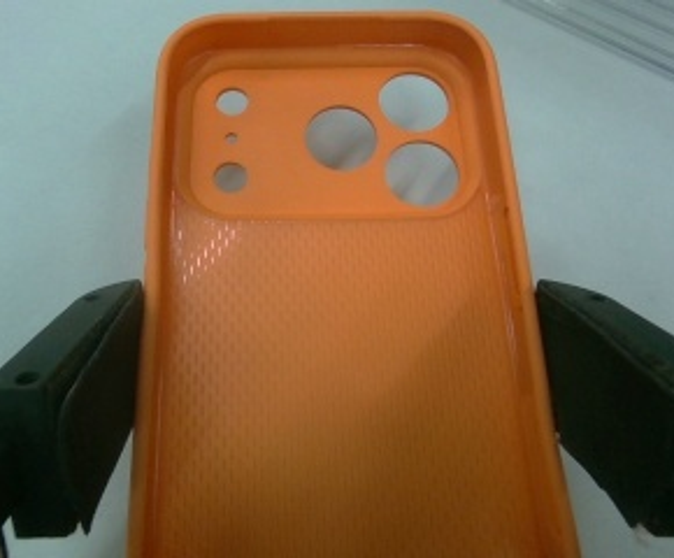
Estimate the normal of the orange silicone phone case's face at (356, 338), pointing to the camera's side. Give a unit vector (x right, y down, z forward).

x=0.09, y=-0.29, z=-0.95

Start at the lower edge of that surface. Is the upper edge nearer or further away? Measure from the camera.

further away

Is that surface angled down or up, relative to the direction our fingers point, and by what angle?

34 degrees up

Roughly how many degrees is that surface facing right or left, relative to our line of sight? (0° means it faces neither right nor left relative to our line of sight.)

8 degrees right

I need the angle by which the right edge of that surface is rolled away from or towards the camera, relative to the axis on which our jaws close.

0 degrees

